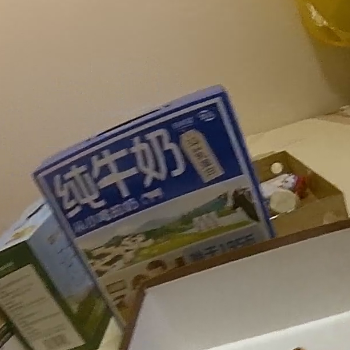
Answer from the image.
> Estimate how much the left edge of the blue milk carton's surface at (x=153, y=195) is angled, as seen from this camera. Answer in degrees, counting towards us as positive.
-7
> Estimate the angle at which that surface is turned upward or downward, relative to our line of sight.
18° downward
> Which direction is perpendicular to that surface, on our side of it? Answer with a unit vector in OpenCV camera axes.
x=-0.08, y=0.27, z=-0.96
